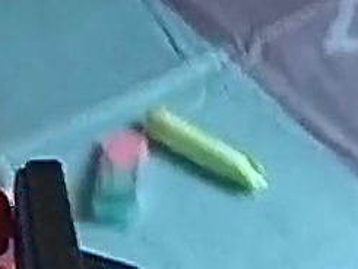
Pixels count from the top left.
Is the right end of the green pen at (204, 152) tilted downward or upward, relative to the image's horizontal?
downward
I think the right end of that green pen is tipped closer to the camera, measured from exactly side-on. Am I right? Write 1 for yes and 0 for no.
1
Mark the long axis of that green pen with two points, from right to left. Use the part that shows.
(265, 187) and (144, 116)
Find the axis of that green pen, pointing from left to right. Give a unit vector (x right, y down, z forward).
[0.80, 0.48, -0.35]
